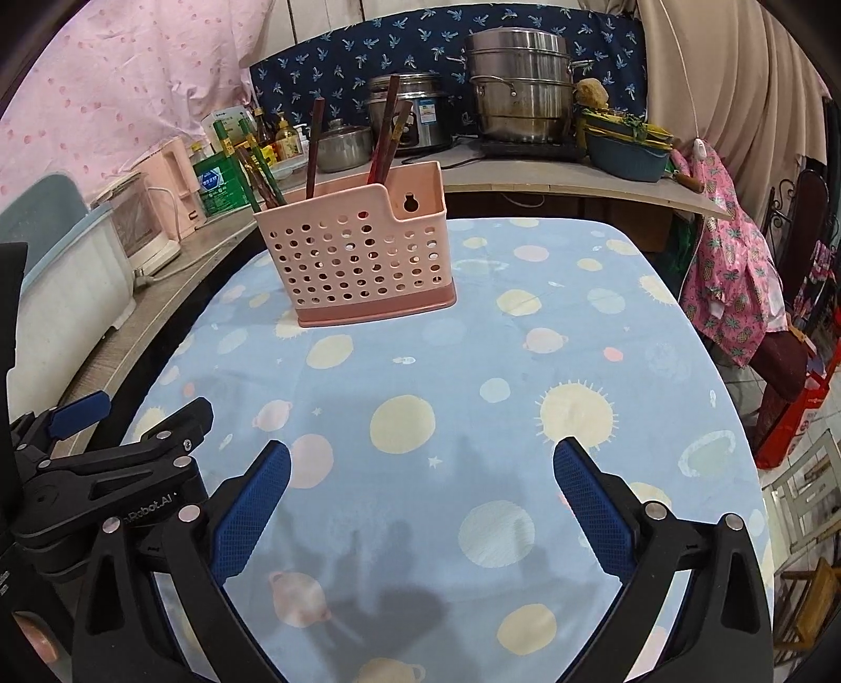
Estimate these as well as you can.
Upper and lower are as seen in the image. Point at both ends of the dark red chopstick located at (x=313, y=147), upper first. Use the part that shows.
(x=320, y=97) and (x=309, y=198)

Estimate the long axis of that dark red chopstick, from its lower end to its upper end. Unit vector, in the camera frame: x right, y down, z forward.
(0.24, -0.63, -0.74)

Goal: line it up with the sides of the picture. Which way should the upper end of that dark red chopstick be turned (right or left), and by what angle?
Turn it left by 6 degrees.

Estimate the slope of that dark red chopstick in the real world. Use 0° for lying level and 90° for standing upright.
67 degrees.

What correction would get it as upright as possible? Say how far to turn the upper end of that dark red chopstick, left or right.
Turn it left by 19 degrees.

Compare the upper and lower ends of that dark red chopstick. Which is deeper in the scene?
The lower end.

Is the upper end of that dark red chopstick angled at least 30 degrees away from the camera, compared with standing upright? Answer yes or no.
No.

